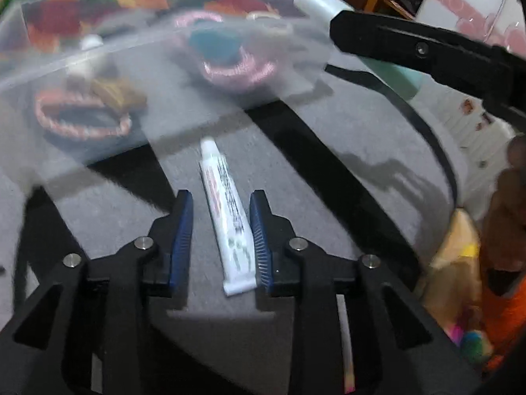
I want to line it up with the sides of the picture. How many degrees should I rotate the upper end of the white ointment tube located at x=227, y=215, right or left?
turn it right by 14°
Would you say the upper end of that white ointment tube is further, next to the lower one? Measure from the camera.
yes
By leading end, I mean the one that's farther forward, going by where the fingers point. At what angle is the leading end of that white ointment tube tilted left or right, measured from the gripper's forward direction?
left by 15°
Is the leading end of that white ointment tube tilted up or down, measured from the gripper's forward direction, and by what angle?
up by 35°
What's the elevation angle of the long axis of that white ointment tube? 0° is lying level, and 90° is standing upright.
0°
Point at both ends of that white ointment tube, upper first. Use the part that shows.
x=208, y=137 and x=248, y=292
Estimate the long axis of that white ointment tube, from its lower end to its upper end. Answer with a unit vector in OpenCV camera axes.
(-0.30, -0.88, 0.37)
